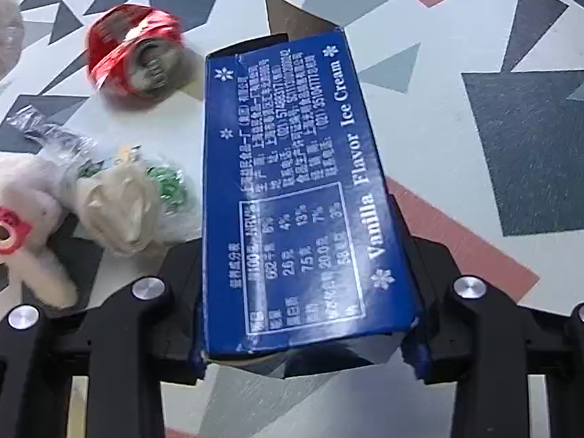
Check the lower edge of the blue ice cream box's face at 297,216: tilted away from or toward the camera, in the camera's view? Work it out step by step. Normal (right, down, forward): [-0.19, -0.40, -0.90]
Result: Toward the camera
